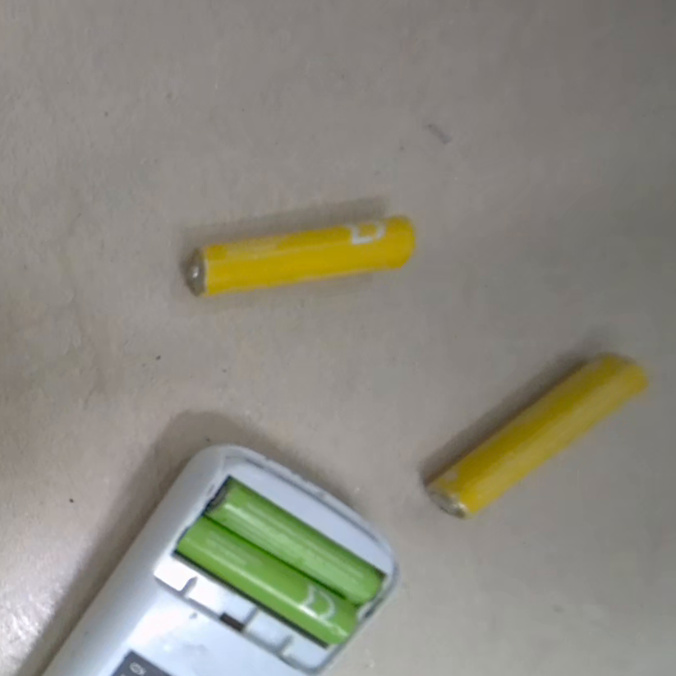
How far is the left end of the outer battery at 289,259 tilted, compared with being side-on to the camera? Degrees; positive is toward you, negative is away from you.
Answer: 28
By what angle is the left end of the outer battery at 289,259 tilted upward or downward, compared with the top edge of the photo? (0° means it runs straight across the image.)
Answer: 9 degrees downward.
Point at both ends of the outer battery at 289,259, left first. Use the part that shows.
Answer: 185,275 and 415,239
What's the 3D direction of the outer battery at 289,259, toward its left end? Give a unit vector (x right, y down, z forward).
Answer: [-0.86, 0.07, -0.51]
